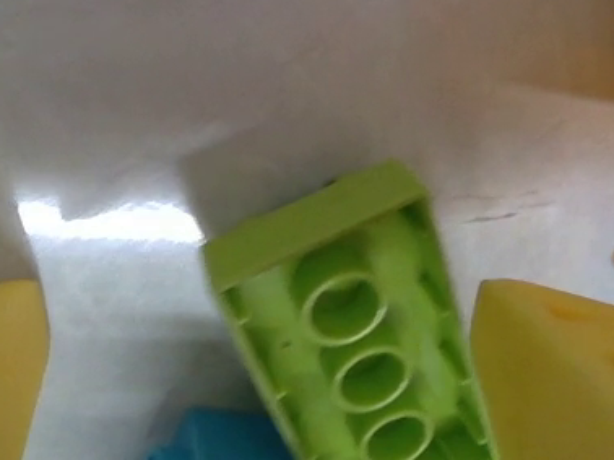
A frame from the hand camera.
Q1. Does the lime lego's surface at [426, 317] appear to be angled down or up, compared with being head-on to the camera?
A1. Down

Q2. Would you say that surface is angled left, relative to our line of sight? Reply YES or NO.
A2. NO

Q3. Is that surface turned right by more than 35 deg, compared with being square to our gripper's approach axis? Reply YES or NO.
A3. NO

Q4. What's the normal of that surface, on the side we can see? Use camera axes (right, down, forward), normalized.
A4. x=0.31, y=0.55, z=-0.77

